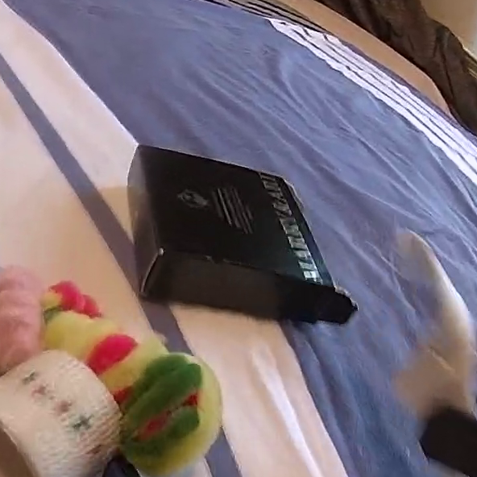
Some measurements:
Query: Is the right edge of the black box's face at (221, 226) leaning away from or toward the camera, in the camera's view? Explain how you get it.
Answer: Normal (right, down, forward): [0.37, -0.75, -0.56]
Result: Away.
